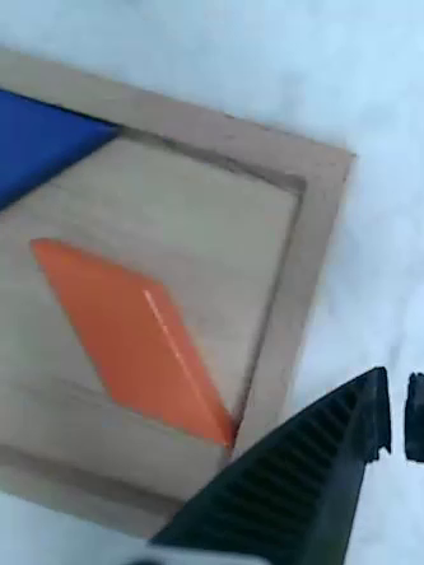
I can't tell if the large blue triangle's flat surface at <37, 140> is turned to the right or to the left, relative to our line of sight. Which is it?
to the left
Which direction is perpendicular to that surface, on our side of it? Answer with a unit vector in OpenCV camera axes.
[-0.41, 0.16, -0.90]
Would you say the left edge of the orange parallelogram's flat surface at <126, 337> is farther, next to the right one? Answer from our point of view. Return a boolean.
true
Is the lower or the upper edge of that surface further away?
the lower edge
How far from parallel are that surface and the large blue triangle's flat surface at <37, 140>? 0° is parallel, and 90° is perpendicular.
6 degrees
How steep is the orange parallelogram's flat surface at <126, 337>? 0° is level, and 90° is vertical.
6 degrees
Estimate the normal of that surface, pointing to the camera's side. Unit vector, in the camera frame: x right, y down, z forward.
[-0.49, 0.20, -0.85]
